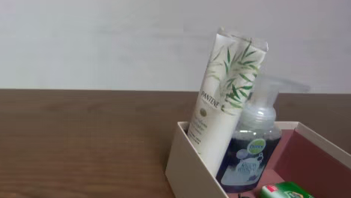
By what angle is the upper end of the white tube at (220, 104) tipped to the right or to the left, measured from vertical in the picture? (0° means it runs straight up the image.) Right by 19 degrees.
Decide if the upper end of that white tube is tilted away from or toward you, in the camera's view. Toward.
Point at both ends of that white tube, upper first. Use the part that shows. (245, 32) and (197, 170)
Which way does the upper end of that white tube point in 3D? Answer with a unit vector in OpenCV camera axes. (0.22, -0.92, -0.31)
